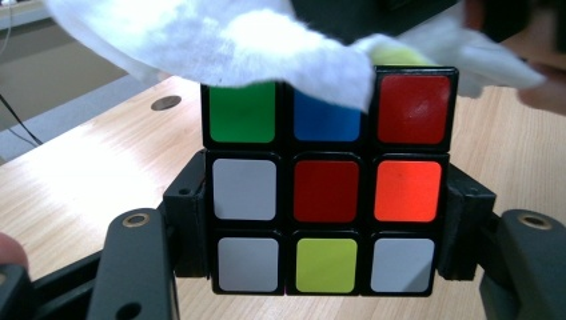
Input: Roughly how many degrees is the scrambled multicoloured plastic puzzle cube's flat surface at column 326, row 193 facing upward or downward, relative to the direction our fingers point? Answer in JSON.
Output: {"direction": "up", "degrees": 7}
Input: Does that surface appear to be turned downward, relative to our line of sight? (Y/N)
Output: Y
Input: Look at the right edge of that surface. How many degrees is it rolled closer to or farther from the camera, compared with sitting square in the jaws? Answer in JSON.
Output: {"direction": "closer", "degrees": 3}
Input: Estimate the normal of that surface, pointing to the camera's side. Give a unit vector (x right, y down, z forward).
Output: x=-0.05, y=0.19, z=-0.98
